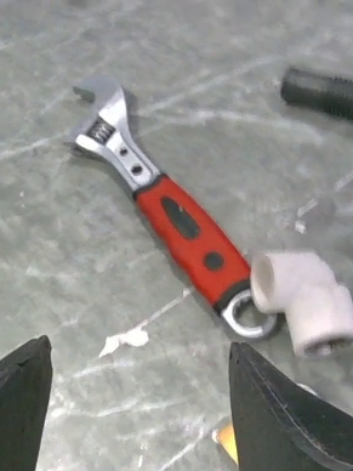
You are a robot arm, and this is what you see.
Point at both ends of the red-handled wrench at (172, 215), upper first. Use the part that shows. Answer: (70, 89) and (268, 335)
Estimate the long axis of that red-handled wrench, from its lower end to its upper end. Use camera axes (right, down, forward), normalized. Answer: x=-0.53, y=-0.67, z=0.53
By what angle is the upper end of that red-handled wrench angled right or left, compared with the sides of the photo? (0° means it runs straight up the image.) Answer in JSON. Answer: {"direction": "left", "degrees": 39}
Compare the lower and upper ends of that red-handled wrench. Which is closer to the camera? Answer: Lower.
